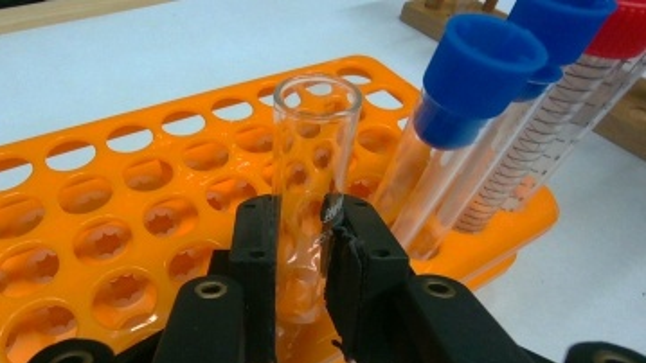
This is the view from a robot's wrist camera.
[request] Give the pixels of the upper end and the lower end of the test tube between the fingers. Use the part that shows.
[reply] (326, 74) and (292, 323)
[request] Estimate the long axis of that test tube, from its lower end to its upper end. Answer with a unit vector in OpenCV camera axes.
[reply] [0.12, -0.81, -0.58]
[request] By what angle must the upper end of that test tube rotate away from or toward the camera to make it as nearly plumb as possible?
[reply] turn it 9° toward the camera
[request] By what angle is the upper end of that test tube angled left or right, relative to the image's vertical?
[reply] 8° right
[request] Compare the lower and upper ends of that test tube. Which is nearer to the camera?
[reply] upper
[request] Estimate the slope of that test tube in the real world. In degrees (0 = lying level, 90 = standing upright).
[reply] 80°
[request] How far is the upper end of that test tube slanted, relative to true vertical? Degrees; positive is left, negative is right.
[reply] 4
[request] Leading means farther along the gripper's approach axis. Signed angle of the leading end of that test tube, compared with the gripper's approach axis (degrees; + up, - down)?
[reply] -66
